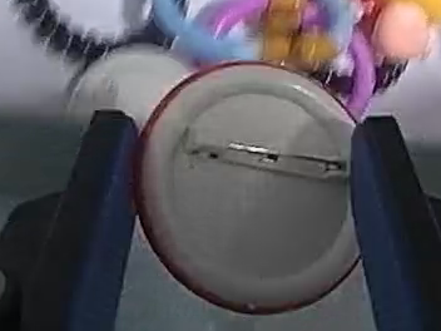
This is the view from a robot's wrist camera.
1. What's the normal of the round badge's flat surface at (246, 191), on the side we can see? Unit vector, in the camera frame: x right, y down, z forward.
x=0.08, y=-0.14, z=-0.99
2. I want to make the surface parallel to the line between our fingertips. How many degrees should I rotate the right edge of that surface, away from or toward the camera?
Turn it toward the camera by 5 degrees
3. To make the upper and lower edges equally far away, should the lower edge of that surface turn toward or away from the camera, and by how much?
Turn it away from the camera by 6 degrees
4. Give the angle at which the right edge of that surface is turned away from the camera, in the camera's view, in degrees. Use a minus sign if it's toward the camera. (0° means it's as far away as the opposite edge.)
6
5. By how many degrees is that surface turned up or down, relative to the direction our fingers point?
Up by 39 degrees
